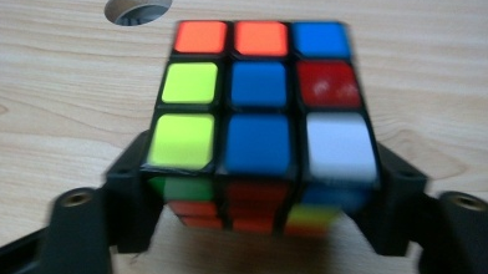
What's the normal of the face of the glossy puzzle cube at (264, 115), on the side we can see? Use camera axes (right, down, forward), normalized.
(0.01, -0.49, -0.87)
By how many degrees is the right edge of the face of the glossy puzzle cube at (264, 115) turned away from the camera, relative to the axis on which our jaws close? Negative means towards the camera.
-3
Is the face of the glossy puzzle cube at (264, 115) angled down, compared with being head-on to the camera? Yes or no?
no
